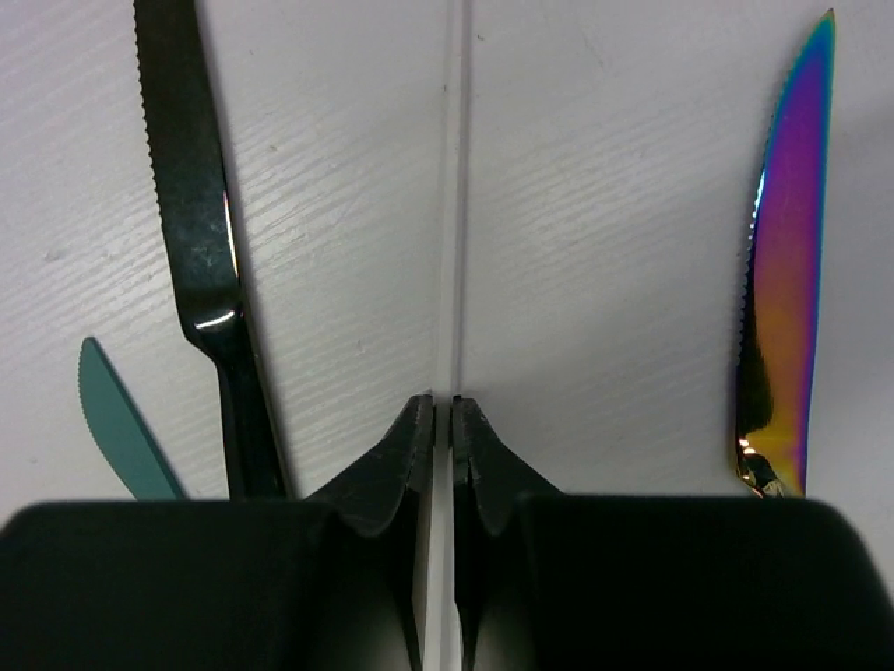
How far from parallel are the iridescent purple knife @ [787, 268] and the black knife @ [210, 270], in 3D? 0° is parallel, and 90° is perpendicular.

11°

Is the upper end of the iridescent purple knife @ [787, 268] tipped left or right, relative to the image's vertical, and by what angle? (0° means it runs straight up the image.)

right by 6°

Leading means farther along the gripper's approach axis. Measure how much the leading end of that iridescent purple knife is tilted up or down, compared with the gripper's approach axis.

up by 49°

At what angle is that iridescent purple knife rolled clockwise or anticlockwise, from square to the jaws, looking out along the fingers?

clockwise by 2°

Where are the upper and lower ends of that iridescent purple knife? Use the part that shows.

[812, 14] and [763, 496]

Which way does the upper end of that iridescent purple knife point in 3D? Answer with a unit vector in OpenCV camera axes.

x=0.02, y=-0.99, z=-0.14

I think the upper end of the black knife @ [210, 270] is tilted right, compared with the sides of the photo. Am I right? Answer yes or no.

no

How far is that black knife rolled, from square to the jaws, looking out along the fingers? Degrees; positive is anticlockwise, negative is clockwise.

12

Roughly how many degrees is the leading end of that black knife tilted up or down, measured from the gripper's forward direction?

up by 49°

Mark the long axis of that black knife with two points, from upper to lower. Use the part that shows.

[149, 0] and [264, 503]

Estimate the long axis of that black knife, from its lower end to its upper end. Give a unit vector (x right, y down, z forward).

x=-0.17, y=-0.97, z=-0.15

